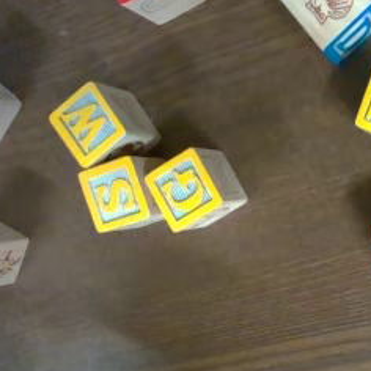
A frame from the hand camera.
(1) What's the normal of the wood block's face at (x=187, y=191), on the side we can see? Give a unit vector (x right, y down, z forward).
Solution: [-0.47, 0.01, -0.88]
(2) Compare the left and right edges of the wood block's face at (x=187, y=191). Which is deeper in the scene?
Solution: The left edge.
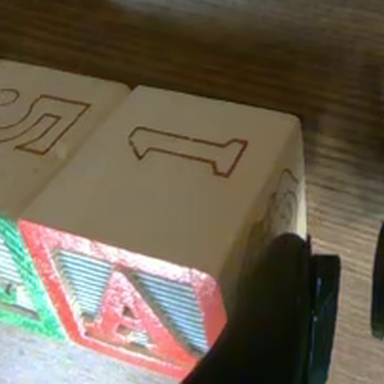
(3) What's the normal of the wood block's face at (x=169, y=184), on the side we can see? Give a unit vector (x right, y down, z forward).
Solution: [-0.13, -0.60, -0.79]
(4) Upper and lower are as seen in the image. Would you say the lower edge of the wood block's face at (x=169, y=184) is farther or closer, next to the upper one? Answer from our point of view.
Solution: Closer.
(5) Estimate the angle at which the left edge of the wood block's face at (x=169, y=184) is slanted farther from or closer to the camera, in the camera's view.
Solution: 11 degrees farther from the camera.
